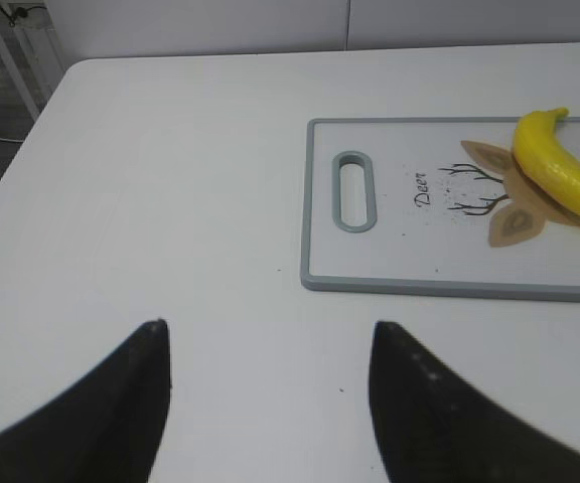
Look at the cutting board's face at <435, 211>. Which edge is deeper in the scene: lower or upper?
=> upper
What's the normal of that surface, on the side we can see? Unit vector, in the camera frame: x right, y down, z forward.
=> x=-0.03, y=-0.64, z=-0.76
